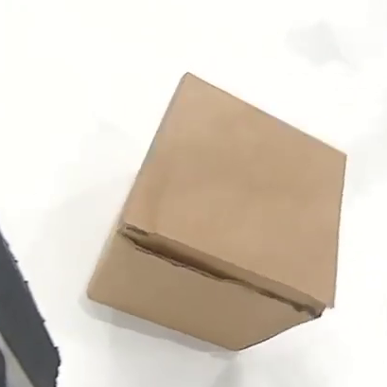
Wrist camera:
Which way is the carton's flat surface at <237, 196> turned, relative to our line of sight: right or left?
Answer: right
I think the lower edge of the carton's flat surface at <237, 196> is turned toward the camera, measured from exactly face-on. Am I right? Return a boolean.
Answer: true
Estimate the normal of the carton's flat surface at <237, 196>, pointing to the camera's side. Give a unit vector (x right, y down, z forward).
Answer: x=0.32, y=-0.47, z=-0.82
